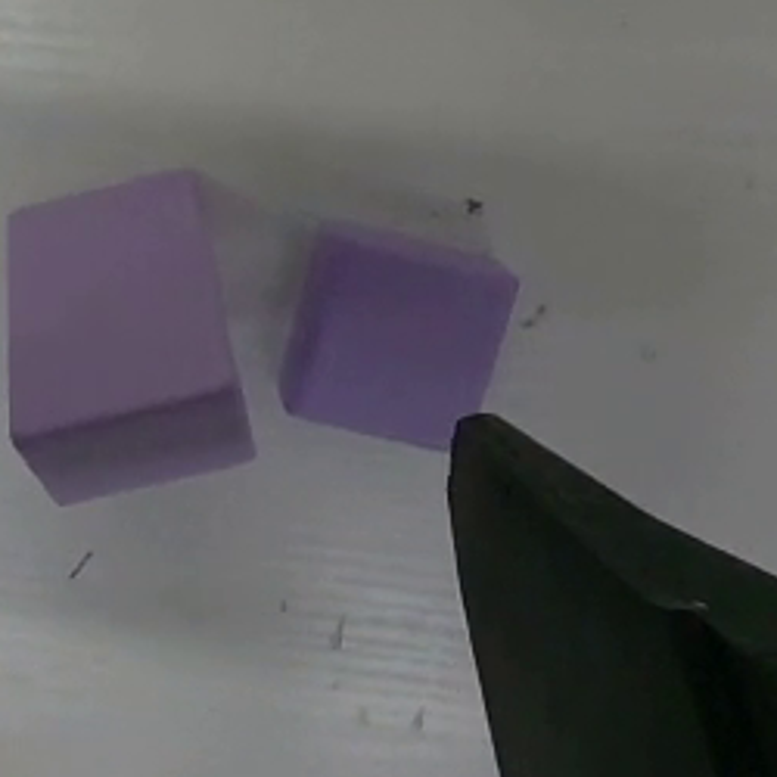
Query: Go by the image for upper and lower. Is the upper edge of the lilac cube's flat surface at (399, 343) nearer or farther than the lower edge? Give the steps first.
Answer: Normal (right, down, forward): [0.17, 0.28, -0.94]
Result: Nearer.
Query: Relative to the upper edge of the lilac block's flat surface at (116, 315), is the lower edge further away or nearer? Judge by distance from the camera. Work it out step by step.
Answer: Normal (right, down, forward): [-0.08, -0.69, -0.72]
Result: Nearer.
